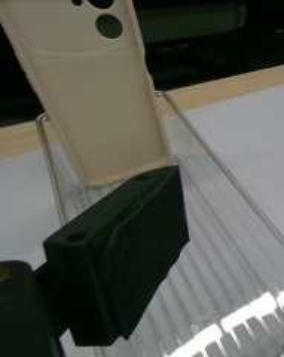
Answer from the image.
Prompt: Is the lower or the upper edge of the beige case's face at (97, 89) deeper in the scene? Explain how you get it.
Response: Normal (right, down, forward): x=0.22, y=0.47, z=-0.85
Result: Lower.

